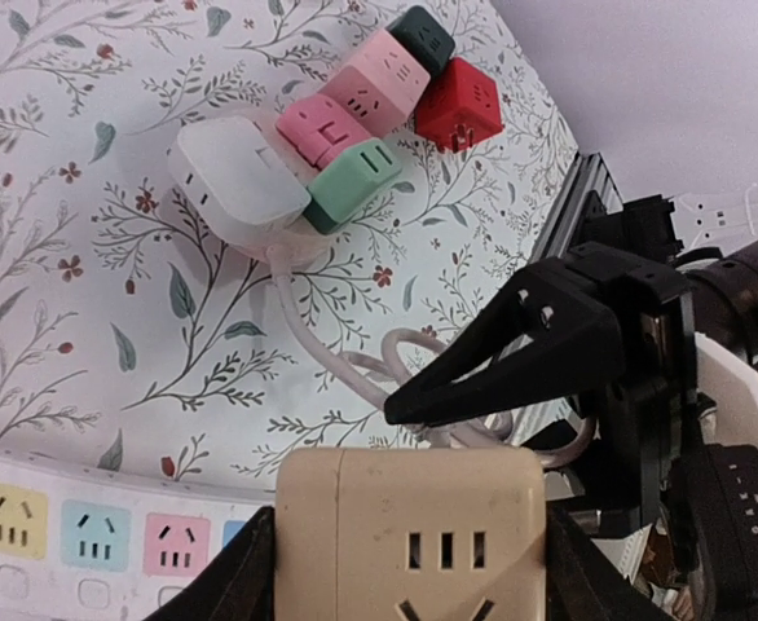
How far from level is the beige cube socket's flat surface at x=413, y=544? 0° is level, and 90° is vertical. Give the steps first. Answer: Normal (right, down, forward): x=-0.09, y=-0.34, z=-0.94
Up: x=0.62, y=-0.13, z=-0.78
Result: 44 degrees
